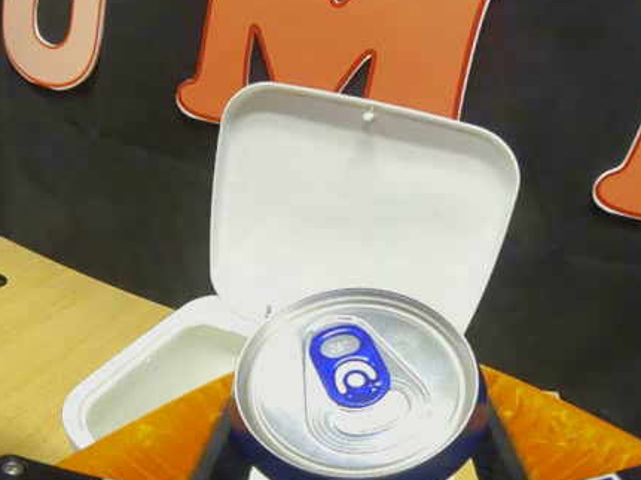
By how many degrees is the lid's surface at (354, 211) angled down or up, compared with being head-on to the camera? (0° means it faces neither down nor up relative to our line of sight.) down by 23 deg
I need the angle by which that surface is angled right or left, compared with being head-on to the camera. left by 18 deg
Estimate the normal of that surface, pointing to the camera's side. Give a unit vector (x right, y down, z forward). [-0.34, 0.44, -0.83]
